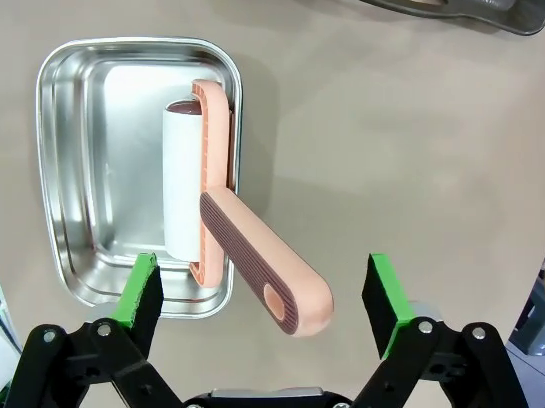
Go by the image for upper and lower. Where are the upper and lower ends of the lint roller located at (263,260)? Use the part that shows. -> (207,189) and (321,330)
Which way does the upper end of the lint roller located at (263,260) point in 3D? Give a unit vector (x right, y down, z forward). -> [-0.44, -0.40, 0.80]
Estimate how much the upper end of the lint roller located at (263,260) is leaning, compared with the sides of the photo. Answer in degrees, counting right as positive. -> -39
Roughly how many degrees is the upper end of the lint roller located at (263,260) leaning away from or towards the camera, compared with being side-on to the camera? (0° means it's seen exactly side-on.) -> 52° away from the camera
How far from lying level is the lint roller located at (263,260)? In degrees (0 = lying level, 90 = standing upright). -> 68°
